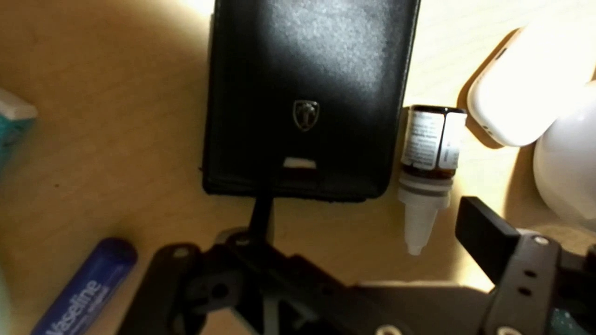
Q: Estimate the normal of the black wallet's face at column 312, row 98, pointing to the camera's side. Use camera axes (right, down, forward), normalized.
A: (0.13, 0.20, -0.97)
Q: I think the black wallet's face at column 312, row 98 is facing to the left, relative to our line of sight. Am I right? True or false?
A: false
